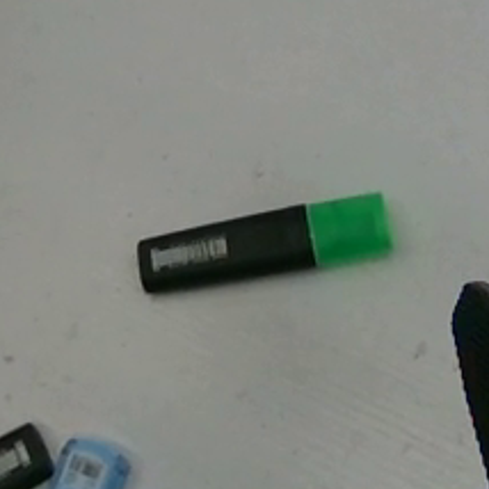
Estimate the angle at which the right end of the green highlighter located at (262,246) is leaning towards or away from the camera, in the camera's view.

5 degrees towards the camera

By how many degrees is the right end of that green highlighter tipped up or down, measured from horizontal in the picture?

11 degrees up

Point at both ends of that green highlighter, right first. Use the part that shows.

(387,222) and (139,269)

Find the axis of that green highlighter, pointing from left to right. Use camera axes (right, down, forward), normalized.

[0.98, -0.18, -0.10]

